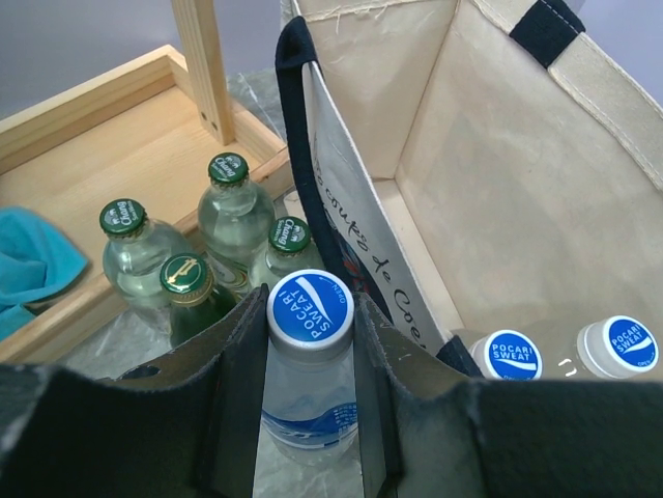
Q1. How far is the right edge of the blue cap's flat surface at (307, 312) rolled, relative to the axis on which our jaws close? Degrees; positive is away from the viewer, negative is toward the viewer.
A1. 1

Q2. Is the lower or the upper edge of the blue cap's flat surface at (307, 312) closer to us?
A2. the lower edge

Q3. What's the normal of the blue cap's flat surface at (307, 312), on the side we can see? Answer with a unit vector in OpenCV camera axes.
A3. (0.02, -0.56, -0.83)

